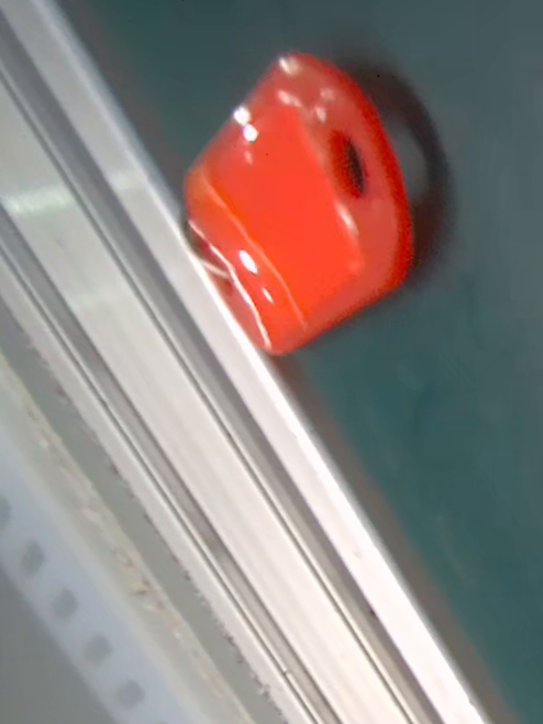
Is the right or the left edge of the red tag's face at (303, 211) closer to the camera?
Right.
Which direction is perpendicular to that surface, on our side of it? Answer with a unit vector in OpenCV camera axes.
(-0.81, 0.23, -0.53)
